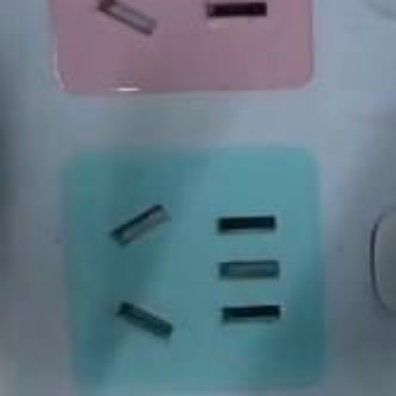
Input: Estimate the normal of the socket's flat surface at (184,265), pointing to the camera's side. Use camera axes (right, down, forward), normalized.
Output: [-0.12, 0.44, -0.89]
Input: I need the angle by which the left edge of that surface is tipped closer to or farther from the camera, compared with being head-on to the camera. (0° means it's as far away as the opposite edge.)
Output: 9° farther
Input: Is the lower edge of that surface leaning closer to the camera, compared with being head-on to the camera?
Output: no
